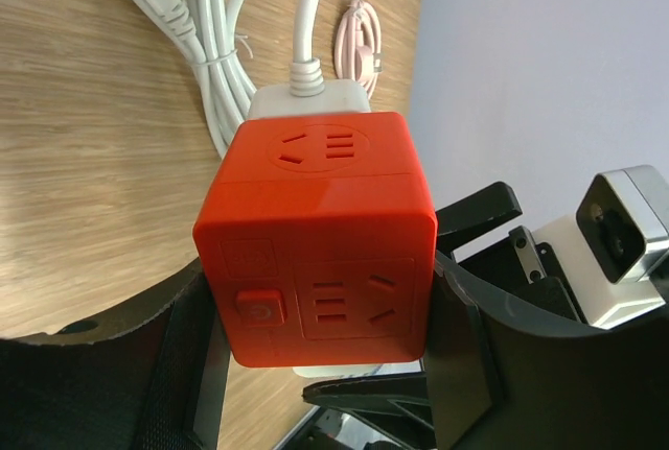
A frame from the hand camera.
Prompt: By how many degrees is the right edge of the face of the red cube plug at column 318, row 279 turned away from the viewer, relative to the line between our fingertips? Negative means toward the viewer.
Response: 0

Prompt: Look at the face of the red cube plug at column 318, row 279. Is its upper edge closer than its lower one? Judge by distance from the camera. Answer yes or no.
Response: Yes

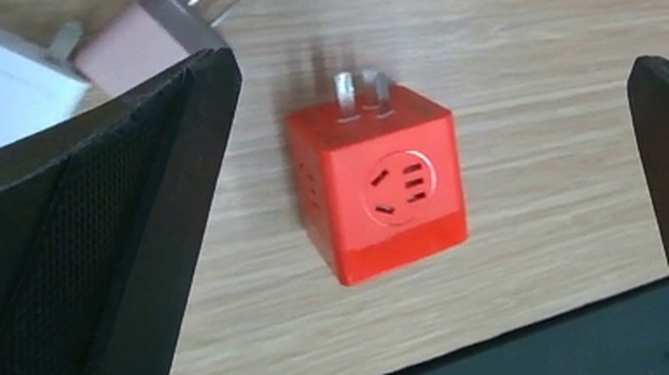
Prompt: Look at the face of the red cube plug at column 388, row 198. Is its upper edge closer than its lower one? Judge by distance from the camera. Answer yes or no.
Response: Yes

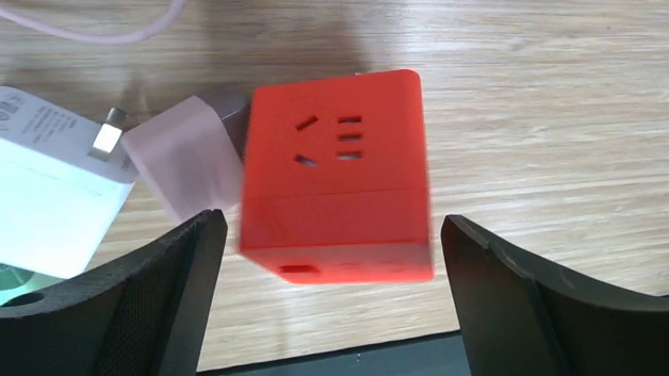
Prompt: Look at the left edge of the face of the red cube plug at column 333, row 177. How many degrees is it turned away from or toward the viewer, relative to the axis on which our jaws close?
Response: Away by 13 degrees

